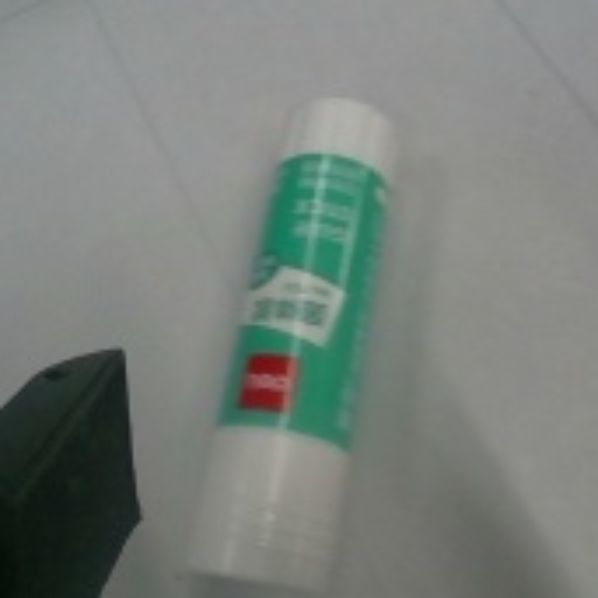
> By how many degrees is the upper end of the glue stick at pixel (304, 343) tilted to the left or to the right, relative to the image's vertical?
Right by 11°
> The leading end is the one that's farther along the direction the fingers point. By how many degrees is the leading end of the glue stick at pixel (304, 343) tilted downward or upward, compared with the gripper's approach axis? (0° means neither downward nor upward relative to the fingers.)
Up by 55°
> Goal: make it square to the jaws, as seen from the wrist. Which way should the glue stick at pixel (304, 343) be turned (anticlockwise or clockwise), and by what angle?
Turn it anticlockwise by 12°
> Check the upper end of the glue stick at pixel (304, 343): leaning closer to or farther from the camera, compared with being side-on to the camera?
Farther
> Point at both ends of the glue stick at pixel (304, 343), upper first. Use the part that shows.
(352, 102) and (257, 583)
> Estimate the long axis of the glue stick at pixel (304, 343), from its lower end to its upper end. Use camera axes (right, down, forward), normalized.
[0.19, -0.91, 0.37]
